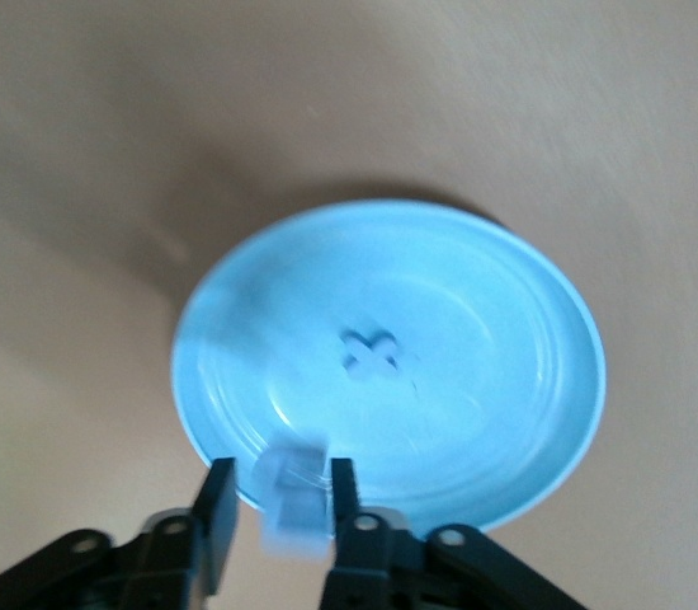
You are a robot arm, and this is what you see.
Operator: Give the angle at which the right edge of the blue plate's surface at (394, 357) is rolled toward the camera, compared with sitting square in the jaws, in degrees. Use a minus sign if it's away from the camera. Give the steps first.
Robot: Normal (right, down, forward): (-0.02, 0.48, -0.88)
Line between the fingertips: (1.00, -0.01, 0.08)
Result: 6
